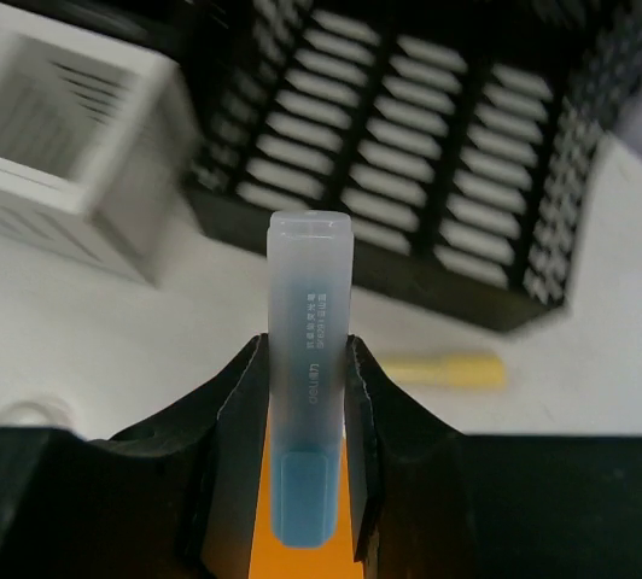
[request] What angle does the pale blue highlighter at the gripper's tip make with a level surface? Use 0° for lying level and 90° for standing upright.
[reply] 33 deg
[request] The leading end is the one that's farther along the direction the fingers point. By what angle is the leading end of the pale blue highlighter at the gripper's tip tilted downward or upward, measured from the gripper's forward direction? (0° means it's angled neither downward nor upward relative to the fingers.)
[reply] 54 deg up
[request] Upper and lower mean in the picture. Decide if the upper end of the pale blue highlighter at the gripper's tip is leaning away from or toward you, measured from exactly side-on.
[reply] Toward
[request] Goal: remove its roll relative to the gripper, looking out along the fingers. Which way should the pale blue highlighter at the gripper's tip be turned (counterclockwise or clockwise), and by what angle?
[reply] Turn it 3 deg CCW
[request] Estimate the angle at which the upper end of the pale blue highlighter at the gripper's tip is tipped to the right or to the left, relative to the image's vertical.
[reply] 3 deg right
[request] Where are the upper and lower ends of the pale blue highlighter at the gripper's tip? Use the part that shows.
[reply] (314, 211) and (298, 547)
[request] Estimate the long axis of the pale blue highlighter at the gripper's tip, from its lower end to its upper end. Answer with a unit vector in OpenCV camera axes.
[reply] (0.05, -0.97, -0.25)
